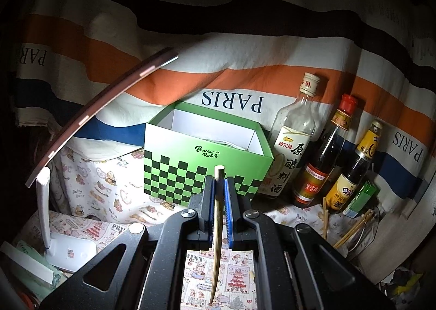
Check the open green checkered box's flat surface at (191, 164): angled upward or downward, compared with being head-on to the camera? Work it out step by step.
Normal (right, down, forward): (-0.07, 0.52, -0.85)
Result: Downward.
